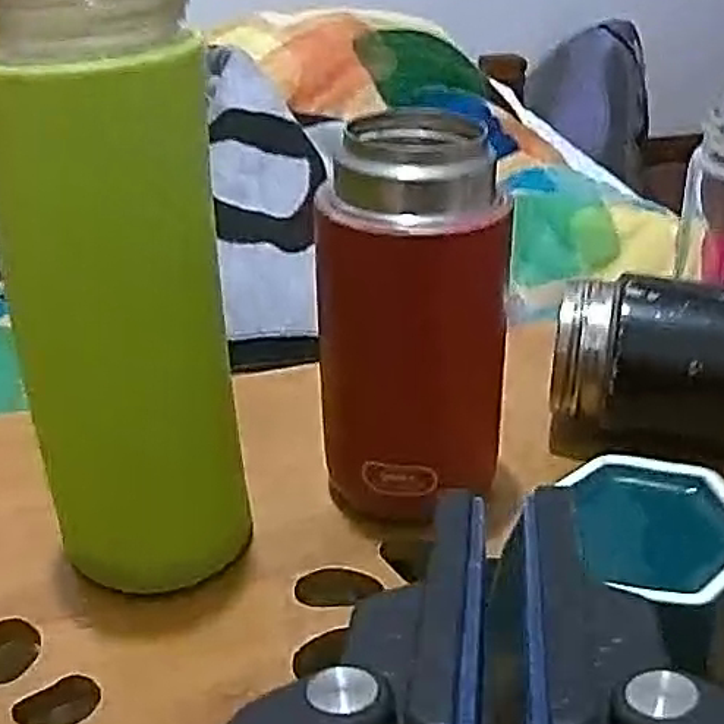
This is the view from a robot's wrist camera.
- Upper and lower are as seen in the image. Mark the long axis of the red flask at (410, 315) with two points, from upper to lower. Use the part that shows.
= (424, 110) and (401, 519)
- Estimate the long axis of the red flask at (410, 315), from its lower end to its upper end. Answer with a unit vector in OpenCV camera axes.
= x=0.03, y=-0.90, z=-0.44
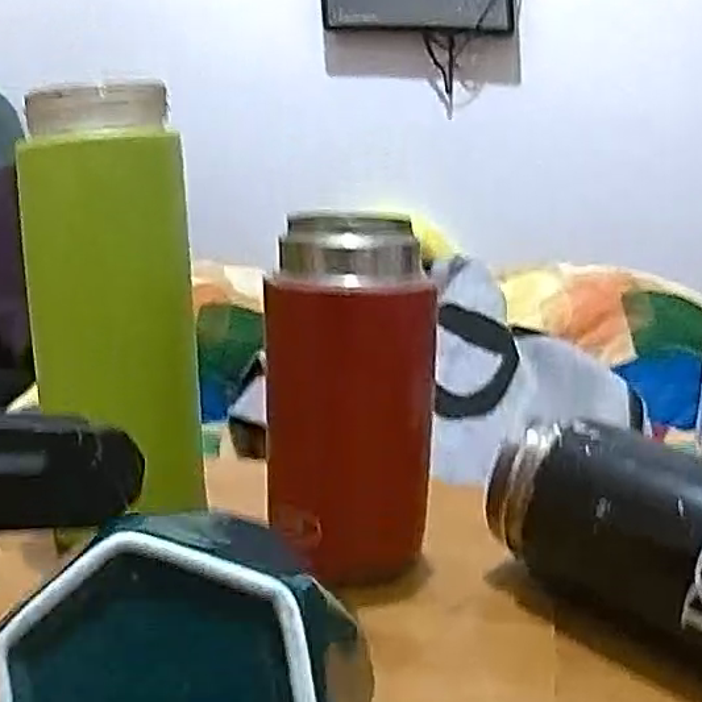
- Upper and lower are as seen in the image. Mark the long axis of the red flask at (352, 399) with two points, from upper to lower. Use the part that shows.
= (356, 215) and (341, 584)
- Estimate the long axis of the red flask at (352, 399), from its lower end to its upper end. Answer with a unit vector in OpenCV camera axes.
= x=0.04, y=-0.98, z=-0.17
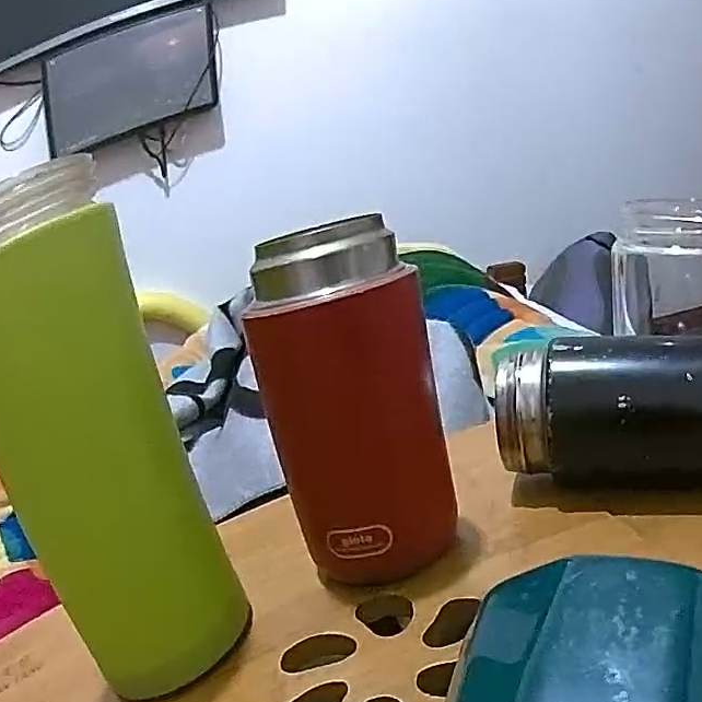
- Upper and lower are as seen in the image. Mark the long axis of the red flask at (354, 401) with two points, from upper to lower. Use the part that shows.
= (321, 225) and (398, 579)
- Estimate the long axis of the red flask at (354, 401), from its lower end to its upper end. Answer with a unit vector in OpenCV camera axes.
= x=-0.22, y=-0.96, z=-0.17
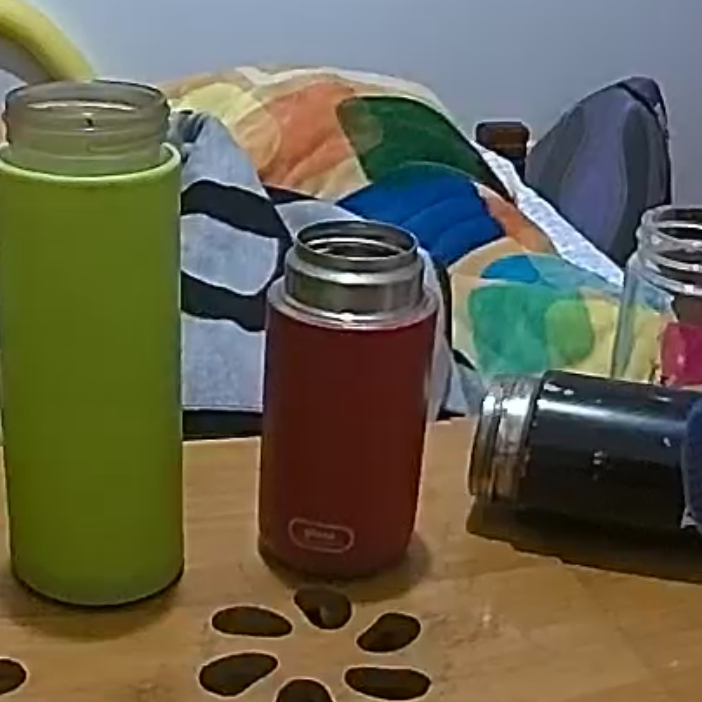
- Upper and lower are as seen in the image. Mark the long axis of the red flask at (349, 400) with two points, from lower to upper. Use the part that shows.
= (334, 583) and (360, 215)
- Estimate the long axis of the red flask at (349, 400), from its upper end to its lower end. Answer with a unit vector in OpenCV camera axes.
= x=-0.06, y=0.94, z=0.33
